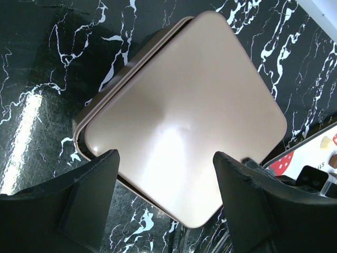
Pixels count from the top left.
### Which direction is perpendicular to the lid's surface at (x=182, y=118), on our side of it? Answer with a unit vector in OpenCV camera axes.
x=0.38, y=0.21, z=-0.90

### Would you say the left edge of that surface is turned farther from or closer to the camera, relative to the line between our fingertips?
Closer to the camera

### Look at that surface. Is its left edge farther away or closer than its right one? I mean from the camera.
Closer

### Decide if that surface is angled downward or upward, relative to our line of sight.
Downward

